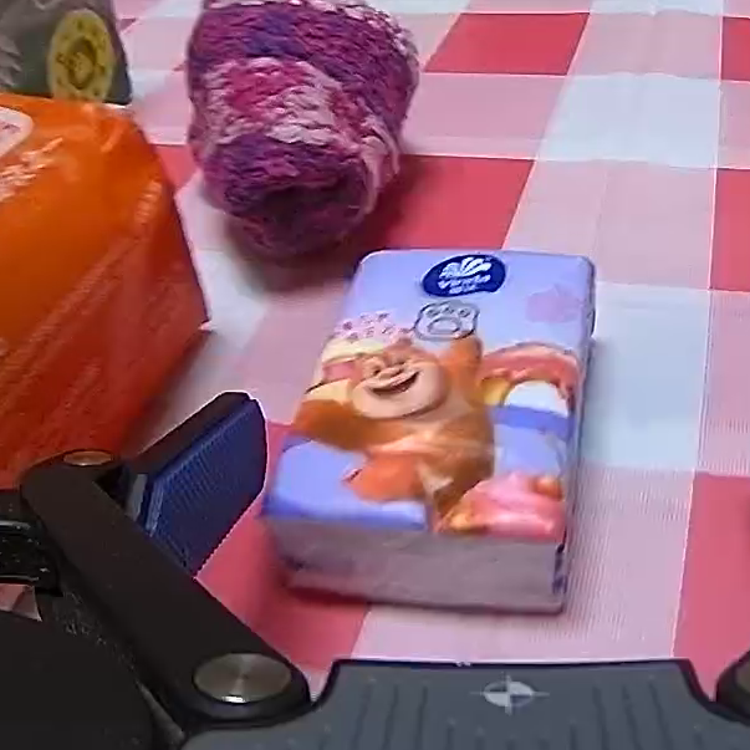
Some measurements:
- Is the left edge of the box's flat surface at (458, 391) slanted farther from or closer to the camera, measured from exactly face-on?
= farther
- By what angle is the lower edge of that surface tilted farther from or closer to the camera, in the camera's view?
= closer by 39°
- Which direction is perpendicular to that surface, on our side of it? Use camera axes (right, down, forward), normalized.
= [-0.25, -0.63, -0.73]
